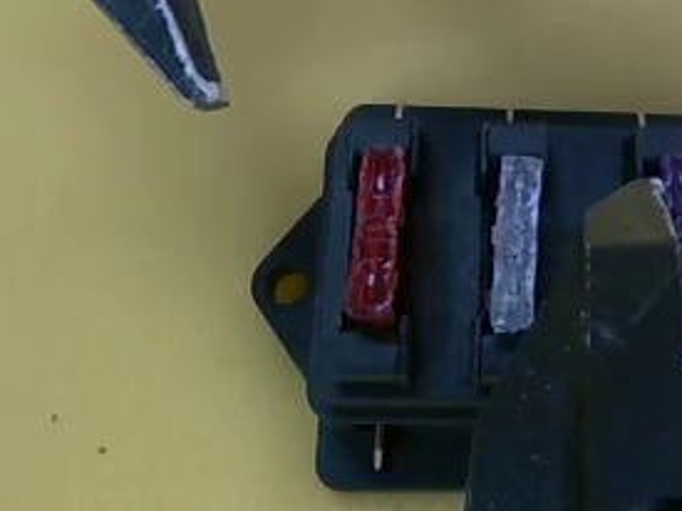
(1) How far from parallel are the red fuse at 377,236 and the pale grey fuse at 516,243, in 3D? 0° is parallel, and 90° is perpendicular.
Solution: 1 degree
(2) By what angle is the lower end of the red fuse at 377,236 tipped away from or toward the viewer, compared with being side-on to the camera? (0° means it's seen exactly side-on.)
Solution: 16 degrees toward
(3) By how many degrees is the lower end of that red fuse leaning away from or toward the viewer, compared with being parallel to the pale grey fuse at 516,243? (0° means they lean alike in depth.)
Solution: 1 degree toward
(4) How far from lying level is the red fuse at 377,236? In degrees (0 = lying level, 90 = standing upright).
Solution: 2 degrees
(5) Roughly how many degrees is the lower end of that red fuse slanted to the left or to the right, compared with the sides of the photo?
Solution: 5 degrees left
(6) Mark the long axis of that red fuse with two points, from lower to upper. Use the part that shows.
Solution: 369,327 and 385,146
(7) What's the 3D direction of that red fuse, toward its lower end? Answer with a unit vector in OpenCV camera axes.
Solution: [-0.09, 0.96, -0.25]
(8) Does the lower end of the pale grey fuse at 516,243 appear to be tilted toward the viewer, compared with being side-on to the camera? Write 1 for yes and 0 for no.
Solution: 1
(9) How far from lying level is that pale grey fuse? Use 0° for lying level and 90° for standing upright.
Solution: 1 degree
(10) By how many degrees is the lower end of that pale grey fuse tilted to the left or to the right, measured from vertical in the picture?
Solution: 3 degrees left
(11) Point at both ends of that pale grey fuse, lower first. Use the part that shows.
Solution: 511,331 and 520,155
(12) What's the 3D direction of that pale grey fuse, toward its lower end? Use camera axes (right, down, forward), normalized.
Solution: [-0.10, 0.97, -0.23]
